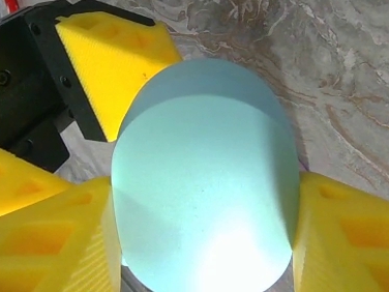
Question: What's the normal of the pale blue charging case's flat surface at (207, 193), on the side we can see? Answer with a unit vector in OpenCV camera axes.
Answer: (-0.06, 0.38, -0.92)

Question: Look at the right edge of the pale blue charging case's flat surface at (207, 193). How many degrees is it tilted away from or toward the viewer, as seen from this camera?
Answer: toward by 2°

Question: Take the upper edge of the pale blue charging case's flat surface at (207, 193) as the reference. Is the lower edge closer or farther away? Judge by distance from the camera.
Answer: farther away

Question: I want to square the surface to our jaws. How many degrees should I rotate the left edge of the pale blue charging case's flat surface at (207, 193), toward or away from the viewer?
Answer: turn it toward the viewer by 2°

